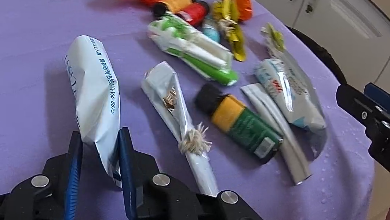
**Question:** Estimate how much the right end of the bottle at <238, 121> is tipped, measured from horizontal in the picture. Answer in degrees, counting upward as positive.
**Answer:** -40

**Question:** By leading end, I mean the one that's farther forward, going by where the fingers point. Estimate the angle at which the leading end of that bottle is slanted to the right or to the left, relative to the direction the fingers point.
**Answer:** To the left by 36°

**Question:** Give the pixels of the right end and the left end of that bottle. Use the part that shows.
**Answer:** <275, 153> and <199, 90>

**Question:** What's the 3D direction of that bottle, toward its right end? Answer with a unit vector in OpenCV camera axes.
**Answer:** x=0.75, y=0.60, z=-0.27

